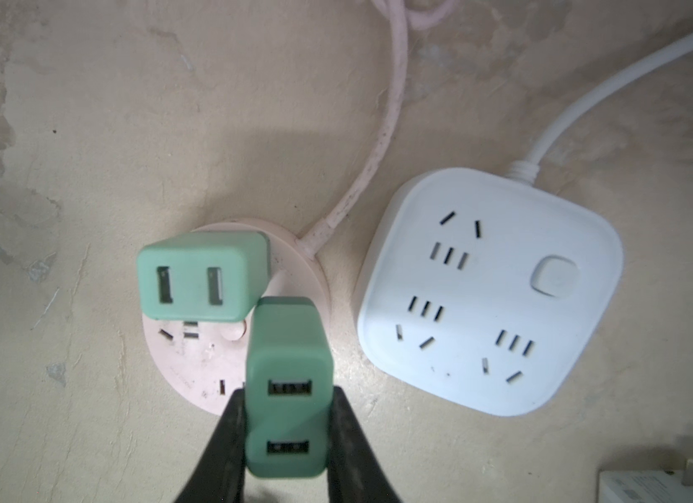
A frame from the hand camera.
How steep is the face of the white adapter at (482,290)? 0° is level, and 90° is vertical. 0 deg.
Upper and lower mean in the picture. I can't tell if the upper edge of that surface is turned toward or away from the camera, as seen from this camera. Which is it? Toward.
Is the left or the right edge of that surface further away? Right.
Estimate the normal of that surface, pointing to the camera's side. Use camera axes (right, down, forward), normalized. [0.07, 0.17, -0.98]
